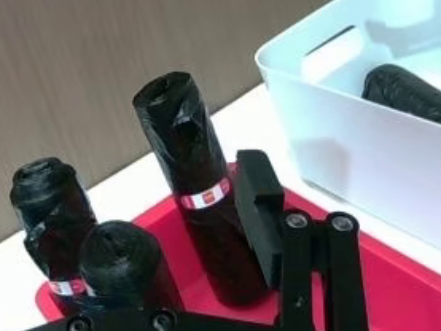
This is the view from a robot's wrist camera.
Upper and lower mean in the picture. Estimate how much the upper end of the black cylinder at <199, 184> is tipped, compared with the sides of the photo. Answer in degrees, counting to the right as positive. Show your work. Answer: Ends: upper <160, 76>; lower <243, 306>
Result: -20
